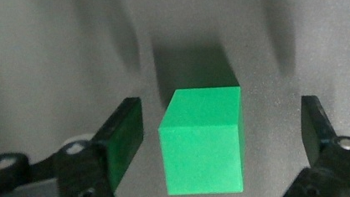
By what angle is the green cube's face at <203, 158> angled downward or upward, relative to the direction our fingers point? Down by 4 degrees
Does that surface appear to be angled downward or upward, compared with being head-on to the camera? Down
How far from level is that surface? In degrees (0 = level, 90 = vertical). 4 degrees
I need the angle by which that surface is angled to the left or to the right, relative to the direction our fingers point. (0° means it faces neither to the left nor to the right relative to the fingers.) 0 degrees
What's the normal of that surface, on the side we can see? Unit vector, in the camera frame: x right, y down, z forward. x=-0.19, y=0.43, z=-0.88
